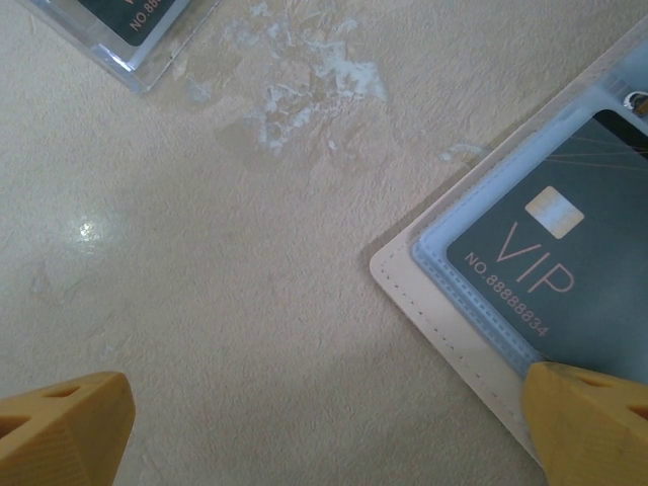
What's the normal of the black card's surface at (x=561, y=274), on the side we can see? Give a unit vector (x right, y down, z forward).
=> [-0.23, -0.11, -0.97]
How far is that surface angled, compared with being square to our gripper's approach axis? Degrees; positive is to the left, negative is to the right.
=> 16
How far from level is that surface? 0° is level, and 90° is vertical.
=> 3°
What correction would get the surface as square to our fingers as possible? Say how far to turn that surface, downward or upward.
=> turn it 33° down
